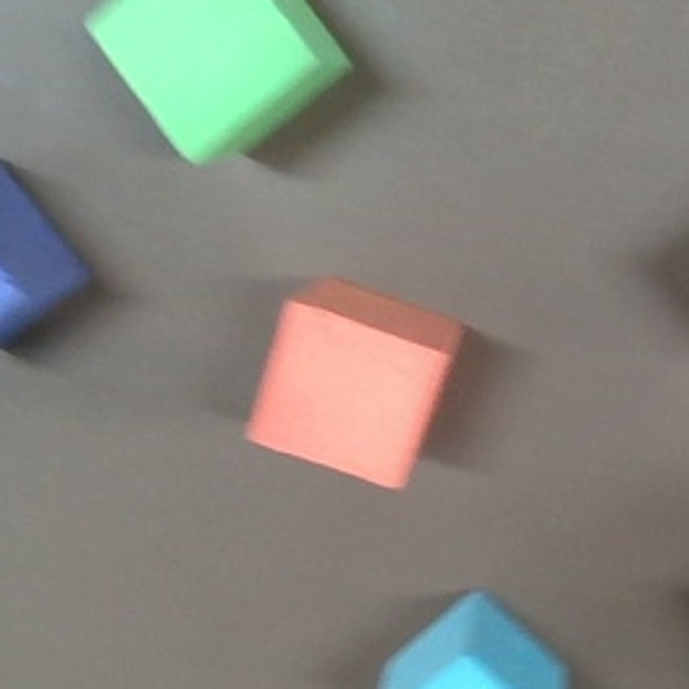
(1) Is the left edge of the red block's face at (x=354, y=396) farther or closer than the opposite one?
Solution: farther
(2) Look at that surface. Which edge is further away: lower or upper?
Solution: the lower edge
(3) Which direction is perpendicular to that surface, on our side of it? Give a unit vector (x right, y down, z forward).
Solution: (-0.20, 0.21, -0.96)
